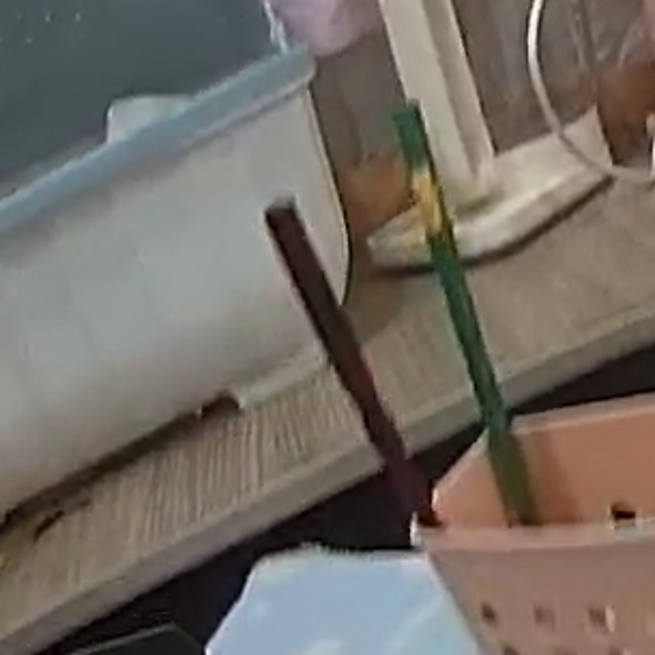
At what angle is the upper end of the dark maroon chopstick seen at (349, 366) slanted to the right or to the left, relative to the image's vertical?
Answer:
Left by 25°
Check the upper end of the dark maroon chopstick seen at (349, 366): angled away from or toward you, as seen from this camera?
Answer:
Toward
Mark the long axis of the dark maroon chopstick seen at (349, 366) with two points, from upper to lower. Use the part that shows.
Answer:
(276, 201) and (430, 528)
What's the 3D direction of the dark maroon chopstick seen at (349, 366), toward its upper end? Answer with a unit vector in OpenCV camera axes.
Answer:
[-0.44, -0.86, -0.26]
